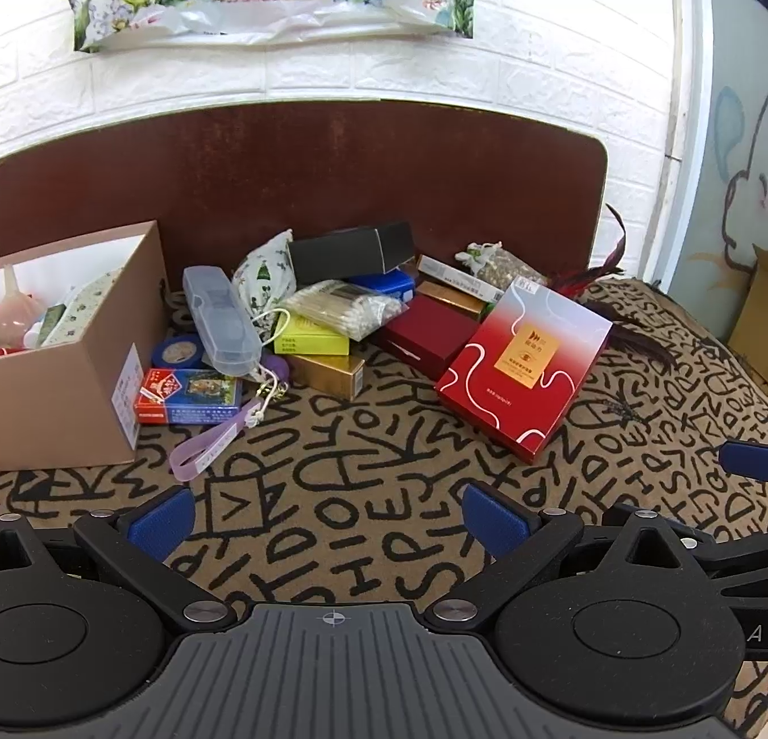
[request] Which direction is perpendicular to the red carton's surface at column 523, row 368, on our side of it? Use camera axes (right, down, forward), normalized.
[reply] x=-0.28, y=-0.43, z=-0.86
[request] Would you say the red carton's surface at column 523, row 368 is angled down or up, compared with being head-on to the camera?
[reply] Up.
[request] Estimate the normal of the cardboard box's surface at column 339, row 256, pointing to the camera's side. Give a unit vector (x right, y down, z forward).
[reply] x=-0.35, y=0.41, z=-0.84
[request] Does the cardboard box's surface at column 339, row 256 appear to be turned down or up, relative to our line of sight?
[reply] Down.
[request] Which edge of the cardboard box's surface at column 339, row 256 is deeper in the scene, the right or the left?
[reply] The left edge.
